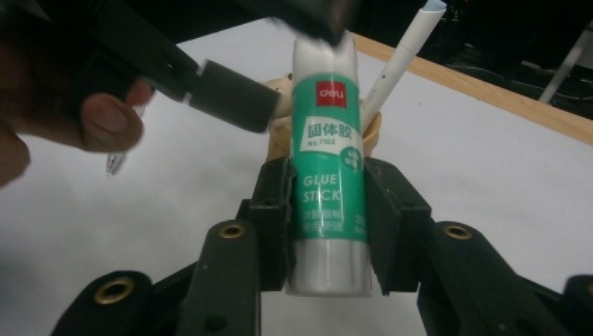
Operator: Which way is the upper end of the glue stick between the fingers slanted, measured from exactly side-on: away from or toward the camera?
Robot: Away from the camera
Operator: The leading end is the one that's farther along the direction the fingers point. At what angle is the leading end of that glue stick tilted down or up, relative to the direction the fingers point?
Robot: Up by 50 deg
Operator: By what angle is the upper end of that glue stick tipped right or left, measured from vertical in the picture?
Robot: Left by 3 deg
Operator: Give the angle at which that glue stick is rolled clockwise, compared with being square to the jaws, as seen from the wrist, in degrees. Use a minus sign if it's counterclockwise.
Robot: -1
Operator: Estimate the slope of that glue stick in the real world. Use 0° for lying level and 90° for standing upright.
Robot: 23 deg
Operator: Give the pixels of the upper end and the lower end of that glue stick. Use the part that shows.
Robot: (321, 35) and (335, 296)
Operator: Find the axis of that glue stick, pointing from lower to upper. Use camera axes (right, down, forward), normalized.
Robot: [-0.01, -0.92, 0.38]
